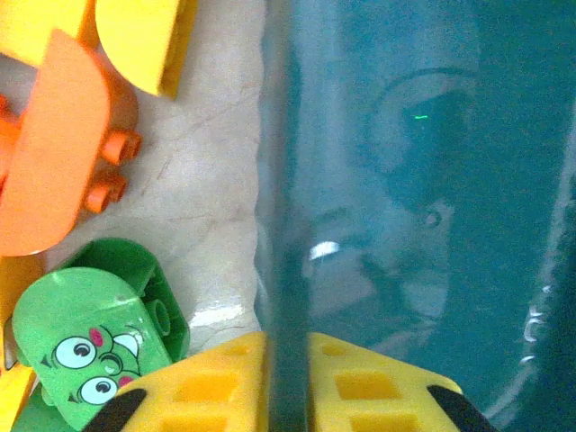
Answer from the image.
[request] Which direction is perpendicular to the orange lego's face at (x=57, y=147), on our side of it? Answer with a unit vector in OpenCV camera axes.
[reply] [0.16, 0.24, -0.96]
